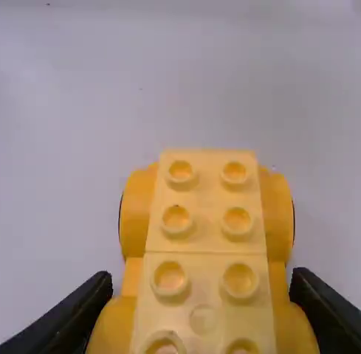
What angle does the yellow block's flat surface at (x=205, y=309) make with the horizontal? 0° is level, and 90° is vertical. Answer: 1°
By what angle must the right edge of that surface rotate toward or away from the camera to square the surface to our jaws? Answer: turn it 3° toward the camera
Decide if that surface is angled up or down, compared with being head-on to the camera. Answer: up
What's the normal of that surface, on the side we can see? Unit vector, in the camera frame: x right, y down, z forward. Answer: (-0.03, -0.61, -0.79)
